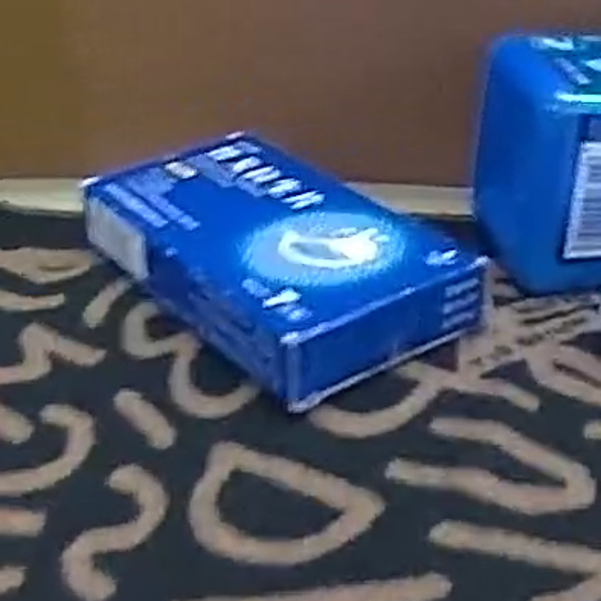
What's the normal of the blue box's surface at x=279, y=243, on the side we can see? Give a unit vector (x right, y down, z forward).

x=-0.04, y=-0.88, z=-0.48

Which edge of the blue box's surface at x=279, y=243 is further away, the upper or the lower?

Upper.

